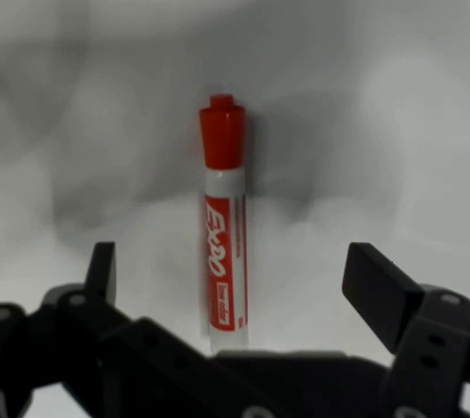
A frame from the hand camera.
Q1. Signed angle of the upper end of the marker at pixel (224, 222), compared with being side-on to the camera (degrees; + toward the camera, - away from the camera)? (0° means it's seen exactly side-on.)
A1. 23

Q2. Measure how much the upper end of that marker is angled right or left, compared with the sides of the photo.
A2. left by 1 degree

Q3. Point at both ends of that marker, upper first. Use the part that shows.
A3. (221, 94) and (227, 353)

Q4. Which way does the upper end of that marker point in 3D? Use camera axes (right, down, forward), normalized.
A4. [-0.01, -0.94, -0.33]

